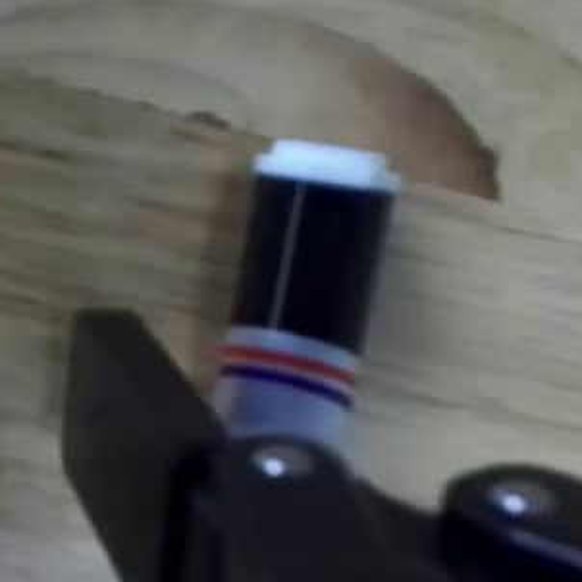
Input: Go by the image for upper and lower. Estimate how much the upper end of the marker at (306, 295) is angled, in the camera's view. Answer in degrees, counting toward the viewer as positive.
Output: 3
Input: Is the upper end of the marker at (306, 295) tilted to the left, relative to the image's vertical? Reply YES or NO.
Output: NO
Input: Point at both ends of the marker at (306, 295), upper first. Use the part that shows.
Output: (335, 146) and (277, 444)
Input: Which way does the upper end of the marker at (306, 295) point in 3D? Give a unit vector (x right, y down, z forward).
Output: (0.18, -0.98, -0.05)
